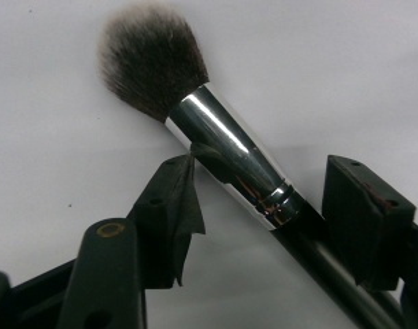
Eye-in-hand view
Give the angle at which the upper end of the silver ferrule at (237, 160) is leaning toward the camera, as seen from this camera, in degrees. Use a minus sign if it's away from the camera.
4
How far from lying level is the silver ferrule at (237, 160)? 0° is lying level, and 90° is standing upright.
3 degrees
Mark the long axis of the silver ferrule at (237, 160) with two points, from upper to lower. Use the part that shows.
(185, 98) and (289, 221)
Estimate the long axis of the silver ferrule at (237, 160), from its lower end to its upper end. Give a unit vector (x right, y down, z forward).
[-0.65, -0.76, -0.01]
